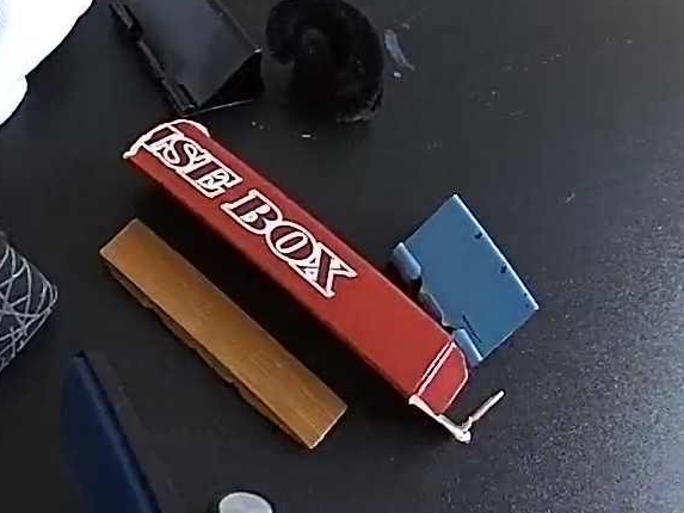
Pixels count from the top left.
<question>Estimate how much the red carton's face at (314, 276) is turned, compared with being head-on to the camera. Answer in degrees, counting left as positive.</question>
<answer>-14</answer>
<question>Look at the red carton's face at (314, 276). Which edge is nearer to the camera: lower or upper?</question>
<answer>lower</answer>
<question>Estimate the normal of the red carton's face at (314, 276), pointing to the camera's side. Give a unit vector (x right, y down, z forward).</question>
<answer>[0.25, -0.41, -0.88]</answer>
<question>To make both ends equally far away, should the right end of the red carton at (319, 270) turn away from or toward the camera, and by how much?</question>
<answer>turn it away from the camera by 5 deg</answer>
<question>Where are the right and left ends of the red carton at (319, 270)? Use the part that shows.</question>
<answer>(482, 421) and (144, 128)</answer>
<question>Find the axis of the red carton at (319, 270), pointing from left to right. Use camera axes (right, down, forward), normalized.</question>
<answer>[0.78, 0.62, -0.06]</answer>
